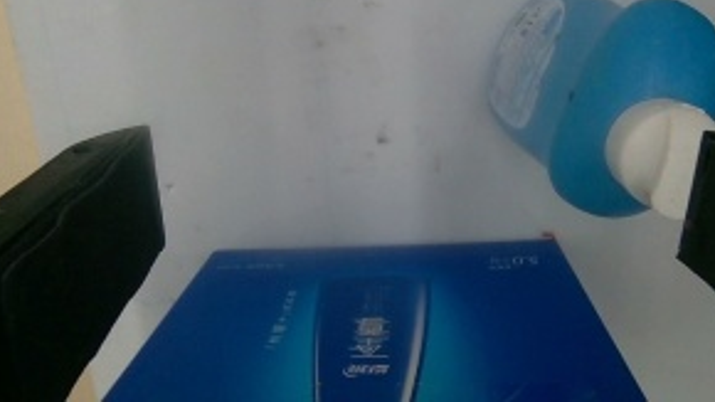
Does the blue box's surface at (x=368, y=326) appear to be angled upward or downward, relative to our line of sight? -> up
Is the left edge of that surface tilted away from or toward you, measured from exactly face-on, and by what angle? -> away by 6°
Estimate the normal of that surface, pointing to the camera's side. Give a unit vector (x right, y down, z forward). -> x=-0.07, y=-0.92, z=-0.39
